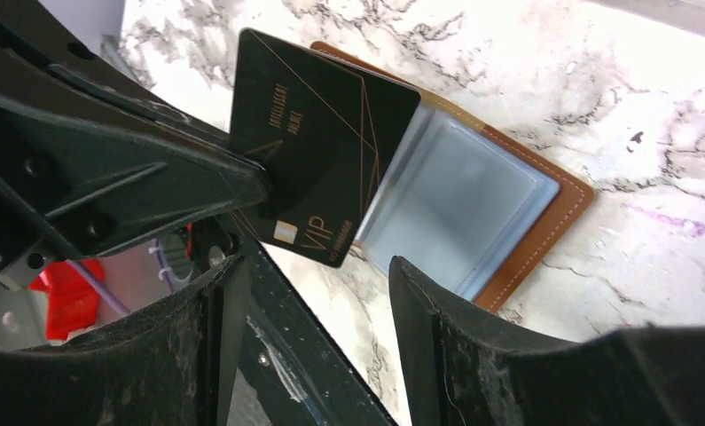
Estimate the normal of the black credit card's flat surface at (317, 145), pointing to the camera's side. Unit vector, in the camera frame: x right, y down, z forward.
[-0.17, 0.66, -0.73]
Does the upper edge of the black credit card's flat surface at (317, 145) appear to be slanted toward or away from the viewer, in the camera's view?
Toward
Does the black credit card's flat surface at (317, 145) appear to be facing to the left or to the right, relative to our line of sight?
Left
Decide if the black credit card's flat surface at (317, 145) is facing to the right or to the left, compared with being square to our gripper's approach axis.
Left
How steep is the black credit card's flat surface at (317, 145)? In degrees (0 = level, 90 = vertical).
42 degrees
